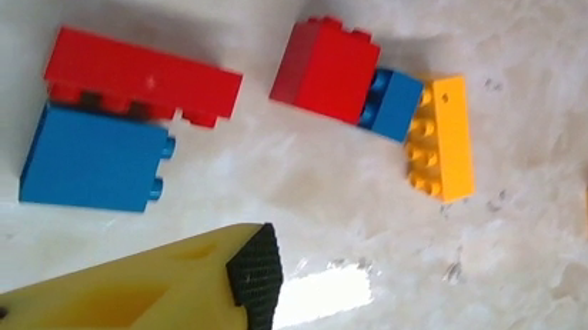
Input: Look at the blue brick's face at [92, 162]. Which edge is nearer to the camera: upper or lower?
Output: the upper edge
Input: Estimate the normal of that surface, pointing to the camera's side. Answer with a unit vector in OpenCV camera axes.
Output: x=0.37, y=0.19, z=-0.91
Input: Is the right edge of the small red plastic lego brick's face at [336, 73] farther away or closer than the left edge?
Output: farther away
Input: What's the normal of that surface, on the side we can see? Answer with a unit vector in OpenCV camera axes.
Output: x=0.36, y=0.20, z=-0.91
